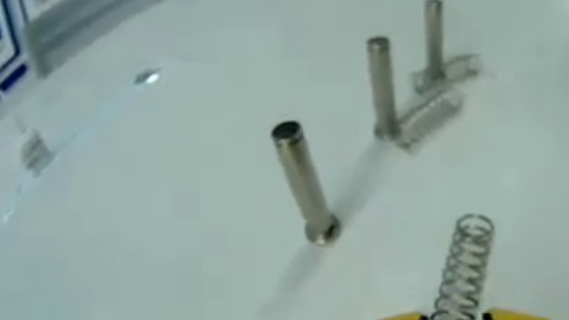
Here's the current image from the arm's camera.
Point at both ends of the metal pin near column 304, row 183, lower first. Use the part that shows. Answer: column 327, row 244 and column 283, row 122
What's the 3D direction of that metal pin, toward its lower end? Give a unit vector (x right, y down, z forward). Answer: (0.28, 0.75, 0.60)
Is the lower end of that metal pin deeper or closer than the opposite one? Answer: deeper
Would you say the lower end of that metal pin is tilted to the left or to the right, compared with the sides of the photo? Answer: to the right
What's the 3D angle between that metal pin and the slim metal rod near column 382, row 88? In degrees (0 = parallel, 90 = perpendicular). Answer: 1 degree
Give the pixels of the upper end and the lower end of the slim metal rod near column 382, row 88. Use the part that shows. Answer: column 377, row 37 and column 389, row 139
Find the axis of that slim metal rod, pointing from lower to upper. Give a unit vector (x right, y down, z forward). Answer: (-0.29, -0.74, -0.61)
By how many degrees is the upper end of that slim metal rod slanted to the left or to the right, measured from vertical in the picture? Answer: 6 degrees to the left
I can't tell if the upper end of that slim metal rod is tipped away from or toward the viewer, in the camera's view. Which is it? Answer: toward the viewer
